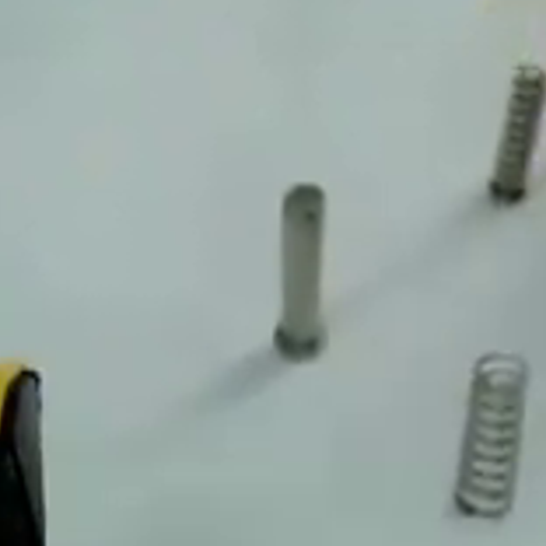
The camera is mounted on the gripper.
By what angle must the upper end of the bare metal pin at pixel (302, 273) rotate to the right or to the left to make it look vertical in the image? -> Turn it 1° left
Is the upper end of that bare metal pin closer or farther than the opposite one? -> Closer
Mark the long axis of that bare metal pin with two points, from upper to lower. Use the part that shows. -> (304, 186) and (301, 359)
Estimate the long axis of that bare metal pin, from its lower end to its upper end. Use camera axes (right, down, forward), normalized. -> x=0.00, y=-0.73, z=-0.69
